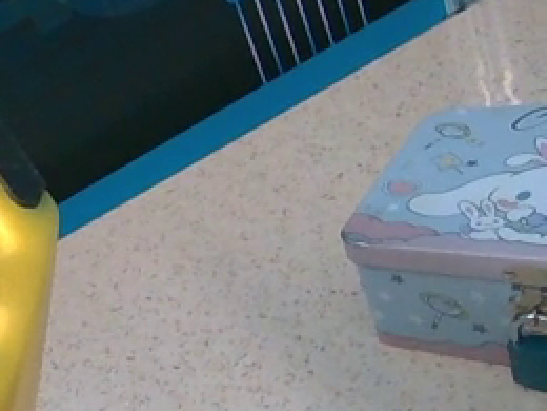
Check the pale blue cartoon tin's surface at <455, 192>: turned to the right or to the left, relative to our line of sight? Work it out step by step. Normal (right, down, forward): (-0.26, -0.80, -0.54)
Result: to the left
